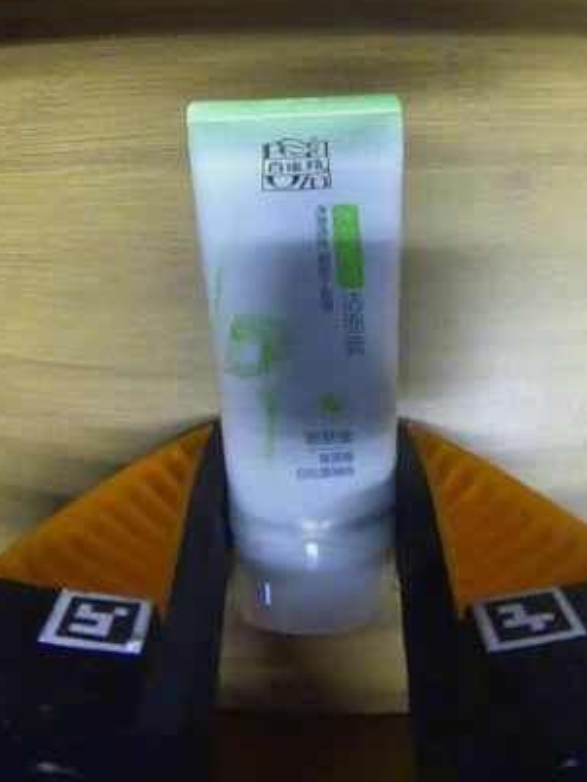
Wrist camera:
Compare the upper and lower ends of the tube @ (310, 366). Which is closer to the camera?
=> Upper
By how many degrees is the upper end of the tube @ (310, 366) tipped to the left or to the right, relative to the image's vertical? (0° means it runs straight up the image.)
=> 2° right
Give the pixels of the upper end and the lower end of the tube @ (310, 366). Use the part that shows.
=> (317, 94) and (303, 633)
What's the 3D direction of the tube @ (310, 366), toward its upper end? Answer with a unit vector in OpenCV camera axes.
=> x=0.02, y=-0.92, z=-0.40
